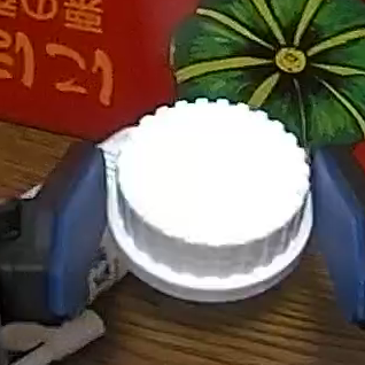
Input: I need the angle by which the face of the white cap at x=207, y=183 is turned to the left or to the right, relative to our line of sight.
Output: 6° to the right
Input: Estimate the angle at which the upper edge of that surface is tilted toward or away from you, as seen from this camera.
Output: 38° away from me
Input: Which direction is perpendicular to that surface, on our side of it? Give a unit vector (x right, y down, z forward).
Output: x=0.06, y=-0.62, z=-0.78
